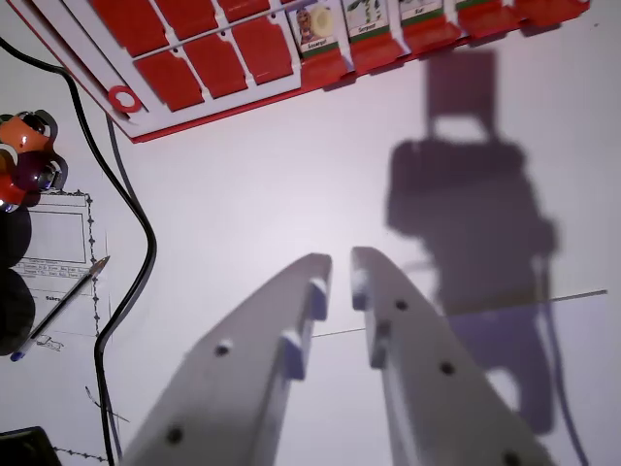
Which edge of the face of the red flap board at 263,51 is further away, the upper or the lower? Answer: Lower.
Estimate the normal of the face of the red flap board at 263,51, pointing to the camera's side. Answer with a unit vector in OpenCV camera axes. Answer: (0.10, 0.79, -0.60)
